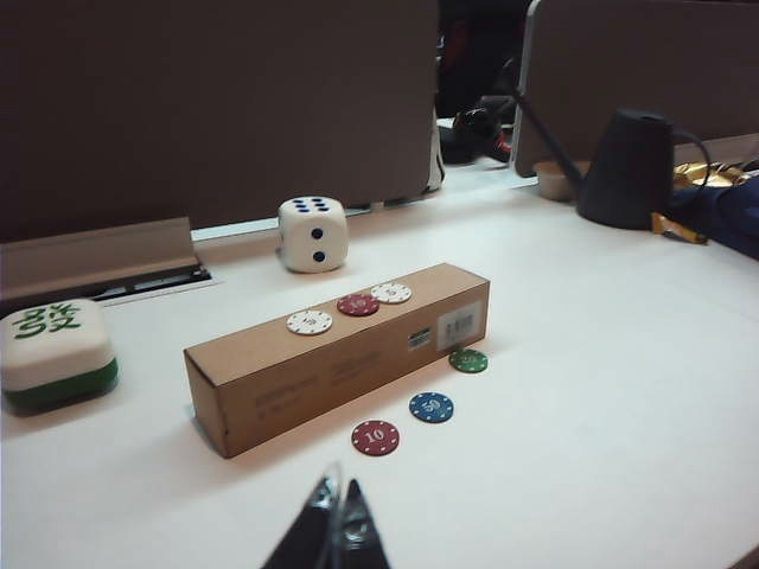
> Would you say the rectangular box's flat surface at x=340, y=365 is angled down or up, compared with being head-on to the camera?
down
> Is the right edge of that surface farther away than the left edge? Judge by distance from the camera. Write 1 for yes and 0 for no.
1
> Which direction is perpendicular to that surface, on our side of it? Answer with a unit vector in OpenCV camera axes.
x=0.61, y=0.31, z=-0.72
